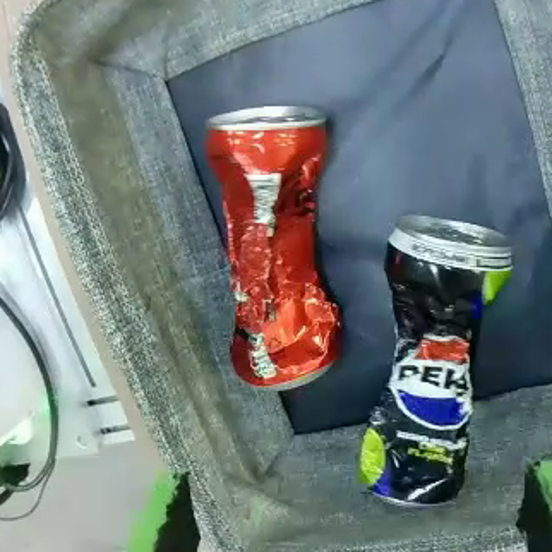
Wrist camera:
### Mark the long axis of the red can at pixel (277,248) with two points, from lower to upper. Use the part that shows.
(292,388) and (263,108)

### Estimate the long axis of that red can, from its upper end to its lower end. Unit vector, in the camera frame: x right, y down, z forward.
[0.10, 0.92, 0.38]

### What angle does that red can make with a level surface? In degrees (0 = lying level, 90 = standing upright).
6 degrees

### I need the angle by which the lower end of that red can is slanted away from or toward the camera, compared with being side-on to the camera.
21 degrees away from the camera

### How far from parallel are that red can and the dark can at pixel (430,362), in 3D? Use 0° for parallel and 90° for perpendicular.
10 degrees

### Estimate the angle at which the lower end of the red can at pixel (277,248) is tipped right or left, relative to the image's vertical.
6 degrees right

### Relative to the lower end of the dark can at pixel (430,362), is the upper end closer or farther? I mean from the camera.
closer

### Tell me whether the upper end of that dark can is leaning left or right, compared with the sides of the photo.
right

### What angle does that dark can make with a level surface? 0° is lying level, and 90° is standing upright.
1 degree

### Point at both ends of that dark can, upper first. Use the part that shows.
(452,220) and (405,505)

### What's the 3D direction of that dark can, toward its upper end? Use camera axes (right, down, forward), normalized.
[0.06, -0.94, -0.32]

